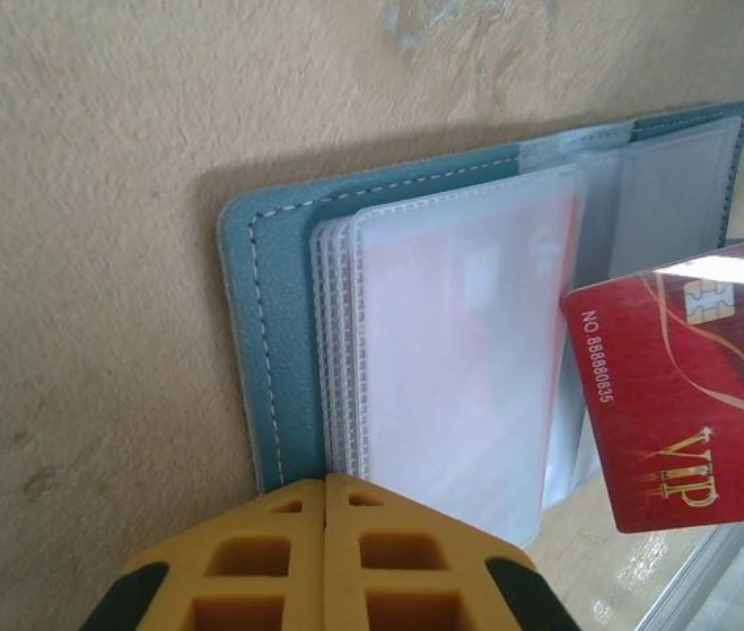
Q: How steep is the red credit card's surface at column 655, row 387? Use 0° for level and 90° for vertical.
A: 44 deg
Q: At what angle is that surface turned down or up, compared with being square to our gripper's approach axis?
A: down by 9 deg
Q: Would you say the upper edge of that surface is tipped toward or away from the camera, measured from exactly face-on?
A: toward
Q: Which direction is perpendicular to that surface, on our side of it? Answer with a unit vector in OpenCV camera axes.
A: [-0.06, 0.58, -0.81]
